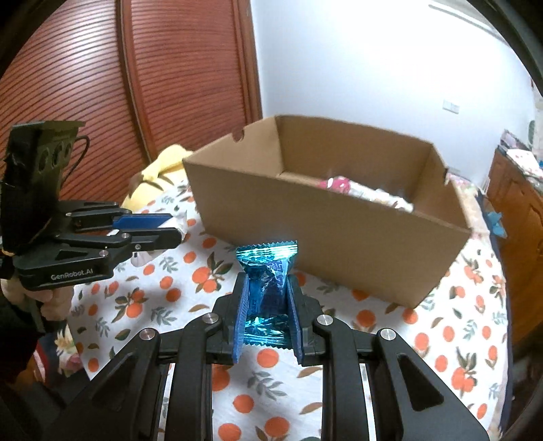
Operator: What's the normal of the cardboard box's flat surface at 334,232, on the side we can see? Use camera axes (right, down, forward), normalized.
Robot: (-0.49, 0.62, -0.61)
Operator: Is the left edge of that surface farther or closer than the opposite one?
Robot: farther
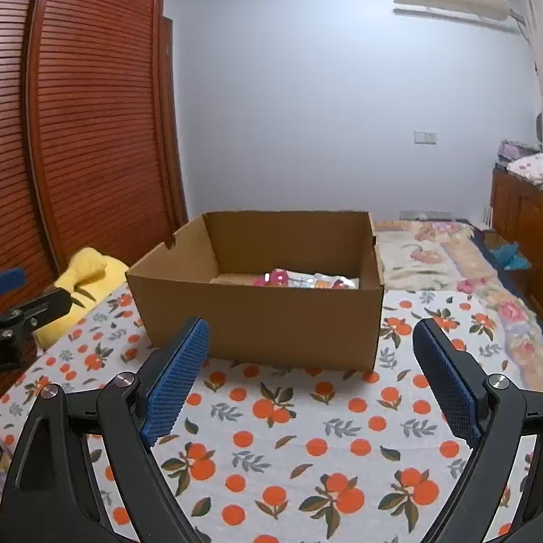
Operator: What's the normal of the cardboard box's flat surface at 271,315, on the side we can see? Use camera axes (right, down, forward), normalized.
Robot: (-0.23, 0.53, -0.81)
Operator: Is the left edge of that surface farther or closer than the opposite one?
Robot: farther
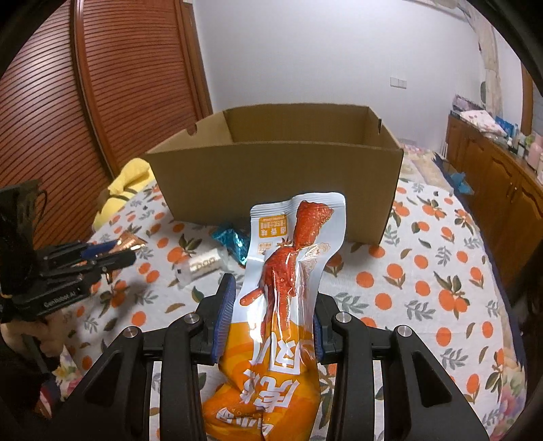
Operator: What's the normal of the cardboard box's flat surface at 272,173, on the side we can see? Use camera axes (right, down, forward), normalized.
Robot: (-0.27, 0.68, -0.68)
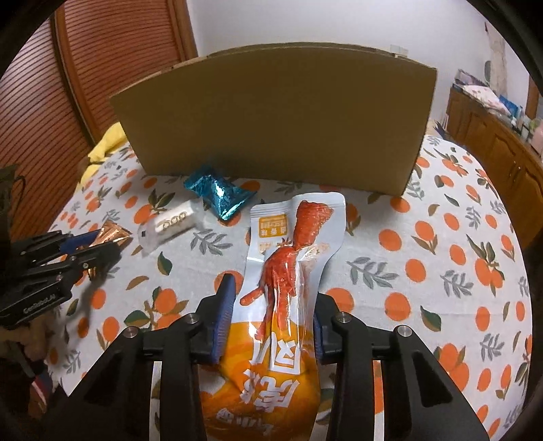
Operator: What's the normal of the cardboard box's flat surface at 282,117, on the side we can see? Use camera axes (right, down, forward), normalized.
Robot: (-0.25, 0.78, -0.57)
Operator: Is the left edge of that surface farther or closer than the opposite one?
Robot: farther
